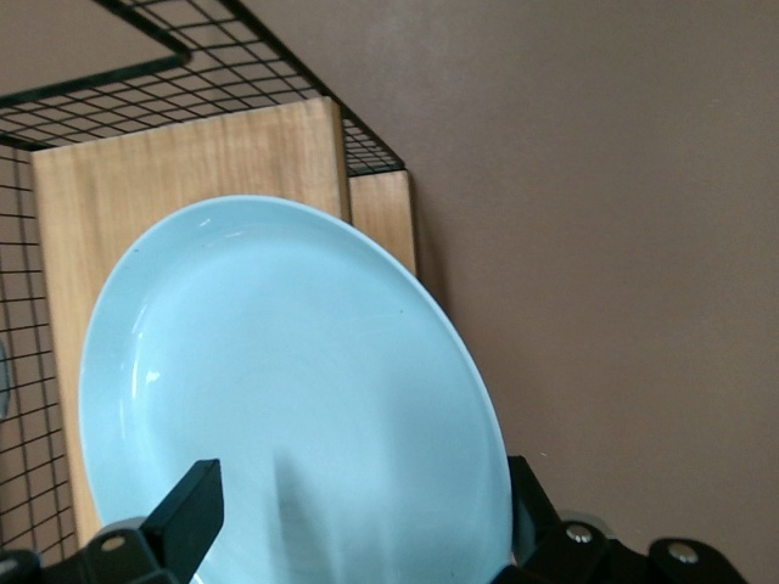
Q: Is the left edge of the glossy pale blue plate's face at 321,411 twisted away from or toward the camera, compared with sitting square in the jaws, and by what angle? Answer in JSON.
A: {"direction": "away", "degrees": 21}
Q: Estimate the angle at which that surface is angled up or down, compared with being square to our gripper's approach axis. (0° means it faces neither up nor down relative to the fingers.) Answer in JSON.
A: {"direction": "up", "degrees": 1}
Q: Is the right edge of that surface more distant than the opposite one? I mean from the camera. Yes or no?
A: No.
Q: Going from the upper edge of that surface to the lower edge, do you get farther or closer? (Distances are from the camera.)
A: Farther.
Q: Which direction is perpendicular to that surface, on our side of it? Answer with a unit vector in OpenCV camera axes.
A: x=-0.36, y=0.09, z=-0.93
